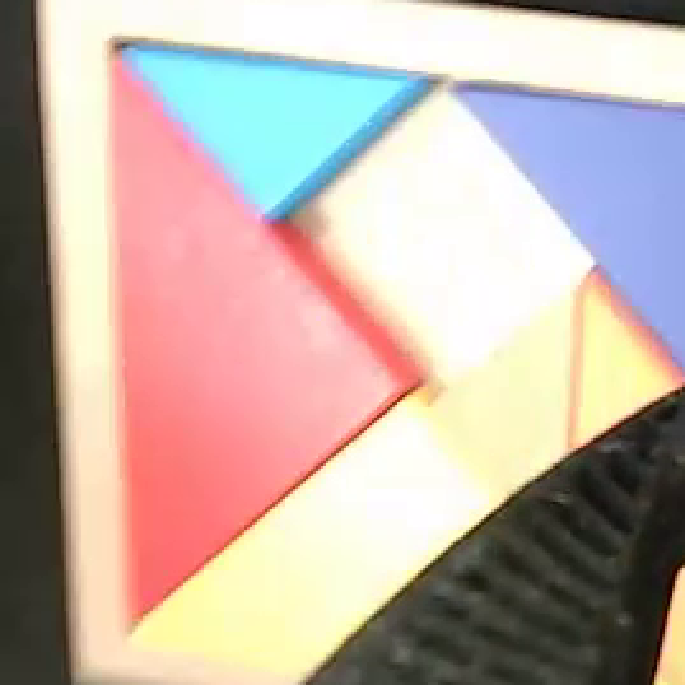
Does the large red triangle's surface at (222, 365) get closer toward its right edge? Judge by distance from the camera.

Yep.

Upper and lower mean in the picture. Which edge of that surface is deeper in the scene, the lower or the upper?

The lower edge.

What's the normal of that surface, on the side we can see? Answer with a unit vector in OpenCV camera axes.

[-0.41, 0.27, -0.87]

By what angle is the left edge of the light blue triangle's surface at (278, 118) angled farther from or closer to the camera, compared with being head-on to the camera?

Farther from the camera by 25°.

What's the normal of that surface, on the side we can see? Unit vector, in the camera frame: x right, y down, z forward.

[-0.38, 0.23, -0.90]

